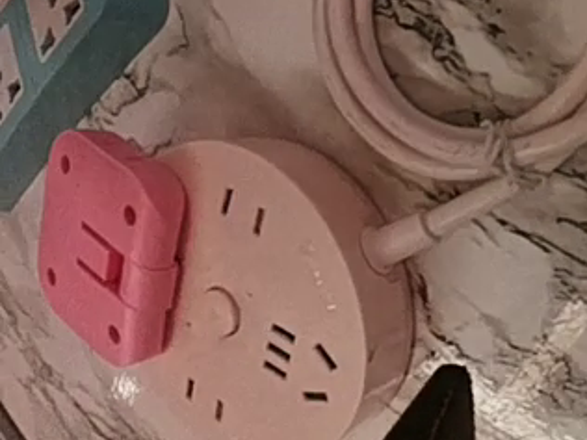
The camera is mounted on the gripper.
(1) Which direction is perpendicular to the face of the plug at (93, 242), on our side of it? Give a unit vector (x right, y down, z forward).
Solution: x=-0.58, y=0.13, z=-0.81
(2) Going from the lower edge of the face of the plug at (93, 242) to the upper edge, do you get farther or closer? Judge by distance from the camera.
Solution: closer
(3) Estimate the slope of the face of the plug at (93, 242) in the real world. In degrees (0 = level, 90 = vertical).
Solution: 0°
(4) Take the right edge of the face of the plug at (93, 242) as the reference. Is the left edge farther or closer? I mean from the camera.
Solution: farther
